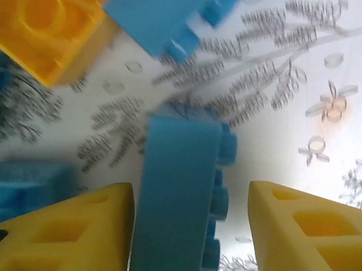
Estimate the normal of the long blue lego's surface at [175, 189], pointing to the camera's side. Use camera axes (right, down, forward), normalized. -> [-0.04, 0.14, -0.99]
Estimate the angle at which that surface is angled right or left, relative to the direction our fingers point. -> left by 1 degree
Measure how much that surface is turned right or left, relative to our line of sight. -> left by 3 degrees
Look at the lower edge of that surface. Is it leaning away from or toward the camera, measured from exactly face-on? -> away
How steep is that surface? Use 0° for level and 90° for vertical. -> 5 degrees
